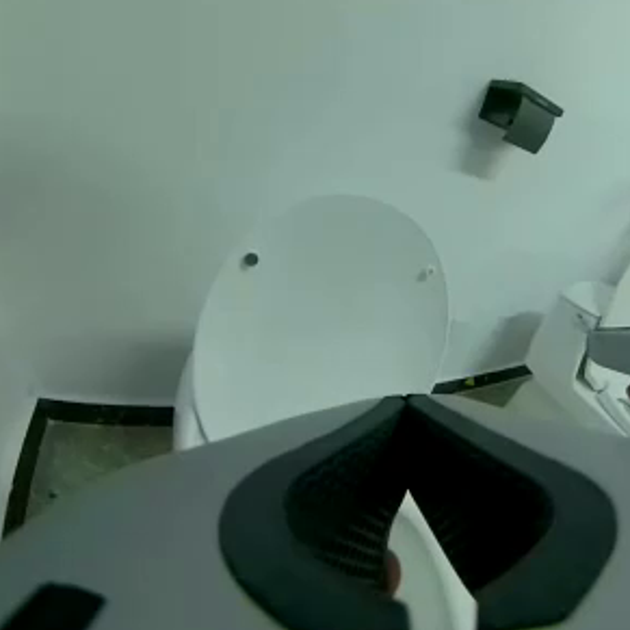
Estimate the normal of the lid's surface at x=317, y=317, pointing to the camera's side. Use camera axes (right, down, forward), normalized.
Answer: x=0.30, y=0.42, z=-0.86
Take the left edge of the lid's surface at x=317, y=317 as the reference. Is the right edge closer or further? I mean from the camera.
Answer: Further
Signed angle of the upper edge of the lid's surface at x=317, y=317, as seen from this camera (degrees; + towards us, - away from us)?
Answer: 27
